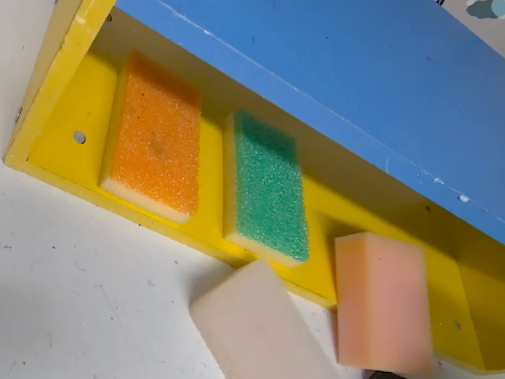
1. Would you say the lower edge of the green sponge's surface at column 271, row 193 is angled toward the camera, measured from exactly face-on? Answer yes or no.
yes
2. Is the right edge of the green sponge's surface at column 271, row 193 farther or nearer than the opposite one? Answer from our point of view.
farther
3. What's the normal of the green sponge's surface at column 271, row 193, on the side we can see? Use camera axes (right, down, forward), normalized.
x=0.68, y=-0.43, z=-0.60
